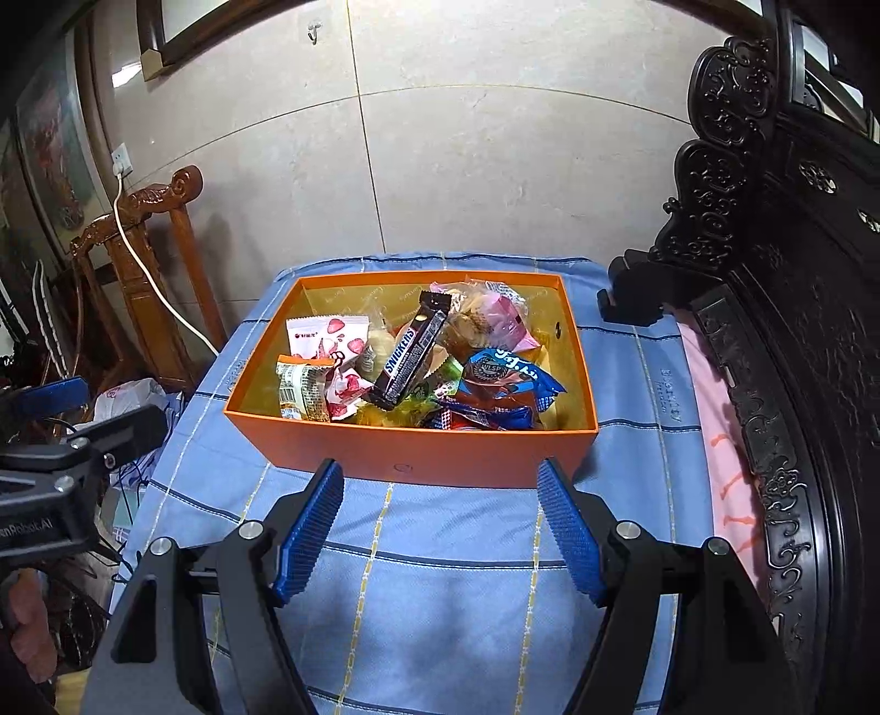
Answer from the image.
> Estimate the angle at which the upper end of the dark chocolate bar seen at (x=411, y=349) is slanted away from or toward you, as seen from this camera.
Away from me by 15 degrees
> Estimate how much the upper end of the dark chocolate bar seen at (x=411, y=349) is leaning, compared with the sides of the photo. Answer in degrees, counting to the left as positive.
-29
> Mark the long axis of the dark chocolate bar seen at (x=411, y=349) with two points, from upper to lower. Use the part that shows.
(x=444, y=292) and (x=380, y=407)
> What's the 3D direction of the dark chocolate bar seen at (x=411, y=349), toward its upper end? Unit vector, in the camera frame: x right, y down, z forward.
(0.45, -0.85, 0.27)
